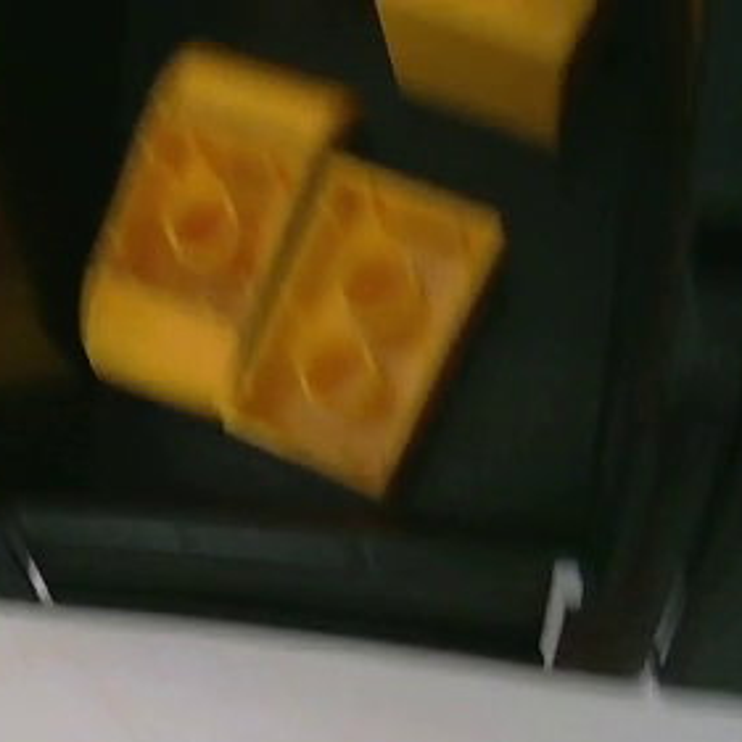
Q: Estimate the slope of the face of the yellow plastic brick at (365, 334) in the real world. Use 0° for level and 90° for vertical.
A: 1 degree
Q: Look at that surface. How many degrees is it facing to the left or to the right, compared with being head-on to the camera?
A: 9 degrees to the left
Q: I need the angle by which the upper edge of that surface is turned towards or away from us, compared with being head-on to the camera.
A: 12 degrees away from us
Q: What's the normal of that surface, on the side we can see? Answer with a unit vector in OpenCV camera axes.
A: x=-0.15, y=-0.17, z=-0.97
